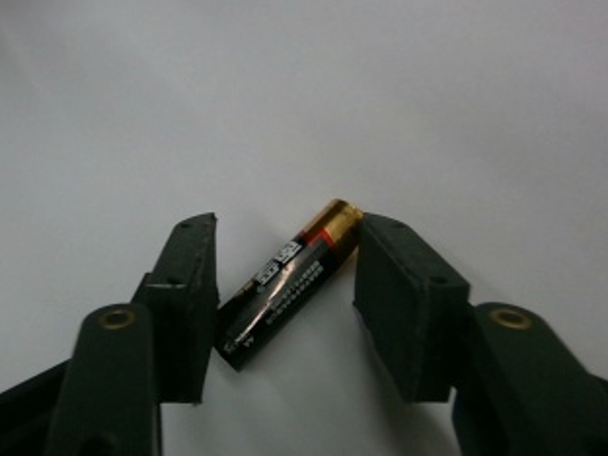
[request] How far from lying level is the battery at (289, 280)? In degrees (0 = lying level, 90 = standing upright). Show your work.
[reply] Ends: lower (221, 354); upper (355, 207)
Axis, upper to lower (right, down, forward): (-0.63, 0.67, -0.40)
Up: (0.00, -0.45, -0.89)
Result: 3 degrees
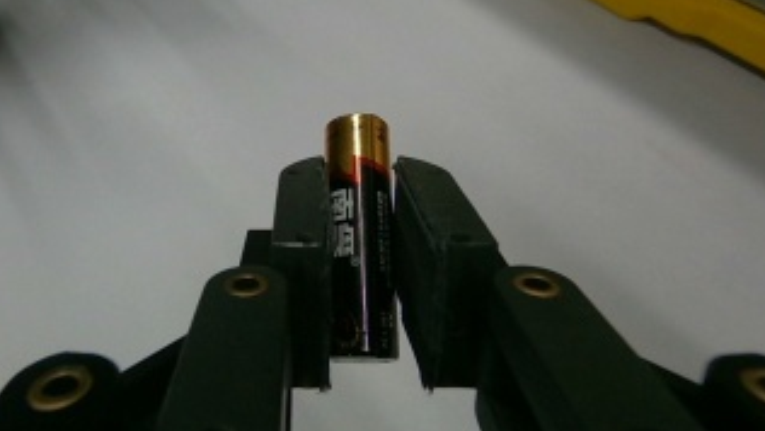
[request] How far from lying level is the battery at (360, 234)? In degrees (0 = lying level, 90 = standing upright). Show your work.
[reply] Ends: lower (362, 359); upper (358, 114)
Axis, upper to lower (right, down, forward): (0.03, 0.90, -0.44)
Up: (0.00, -0.50, -0.87)
Result: 4 degrees
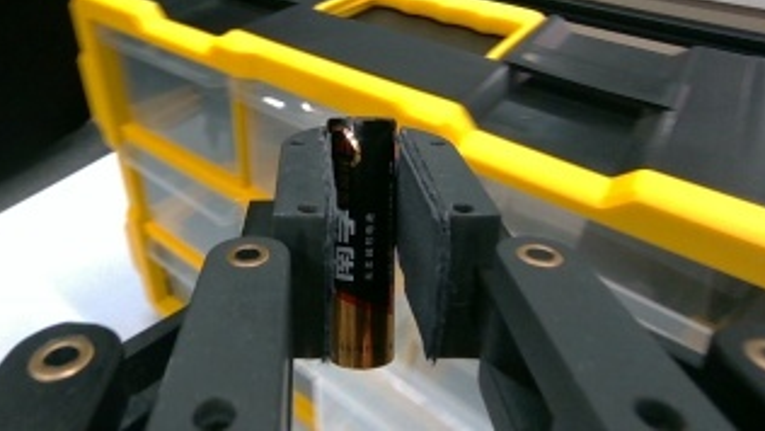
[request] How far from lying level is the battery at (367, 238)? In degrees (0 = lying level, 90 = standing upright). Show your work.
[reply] Ends: upper (367, 119); lower (367, 366)
Axis, lower to upper (right, down, forward): (0.01, -0.99, -0.11)
Up: (0.09, -0.76, -0.65)
Result: 55 degrees
